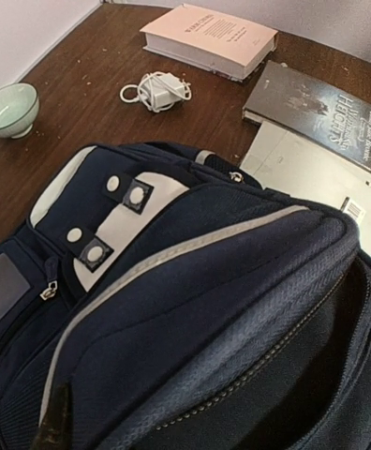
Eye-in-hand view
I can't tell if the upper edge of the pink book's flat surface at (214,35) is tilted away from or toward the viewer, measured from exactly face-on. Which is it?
away
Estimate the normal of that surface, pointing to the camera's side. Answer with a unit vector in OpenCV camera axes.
x=0.03, y=-0.45, z=-0.89
